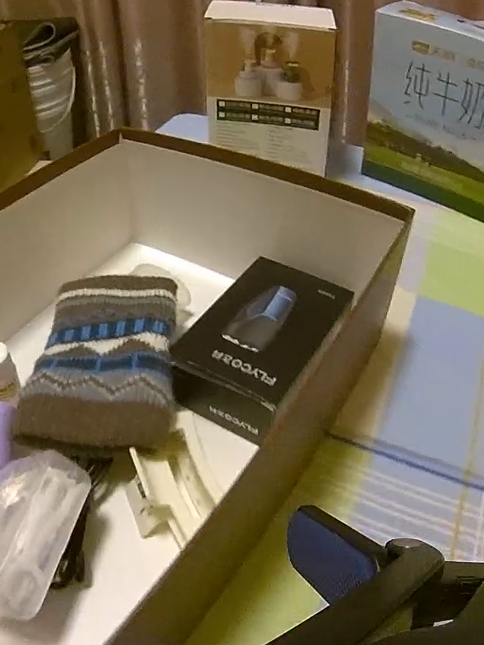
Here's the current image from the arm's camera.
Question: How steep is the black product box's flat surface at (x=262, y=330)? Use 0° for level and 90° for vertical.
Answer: 1°

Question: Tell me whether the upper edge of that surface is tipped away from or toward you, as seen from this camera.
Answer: away

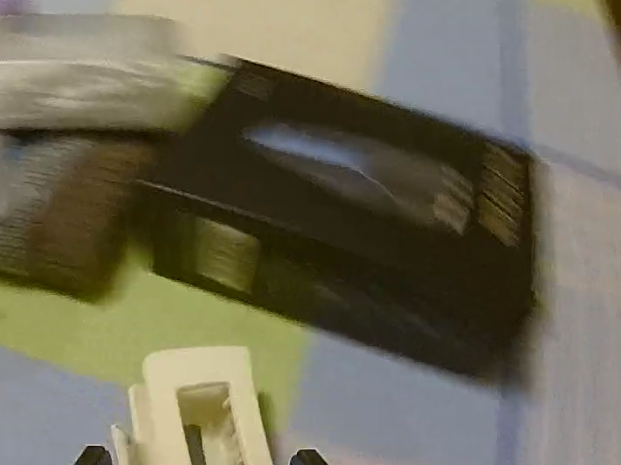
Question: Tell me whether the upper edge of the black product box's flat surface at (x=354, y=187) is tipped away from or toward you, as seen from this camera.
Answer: away

